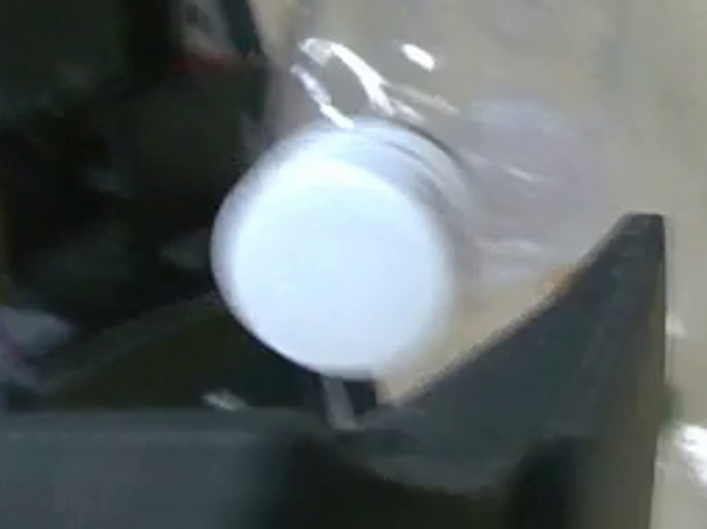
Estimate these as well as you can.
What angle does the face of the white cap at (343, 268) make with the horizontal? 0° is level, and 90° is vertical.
38 degrees.
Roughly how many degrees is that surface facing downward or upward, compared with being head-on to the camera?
Down by 23 degrees.
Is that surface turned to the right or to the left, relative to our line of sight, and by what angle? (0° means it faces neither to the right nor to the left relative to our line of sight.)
Left by 22 degrees.
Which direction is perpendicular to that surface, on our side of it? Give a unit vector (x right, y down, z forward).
x=-0.34, y=0.36, z=-0.87
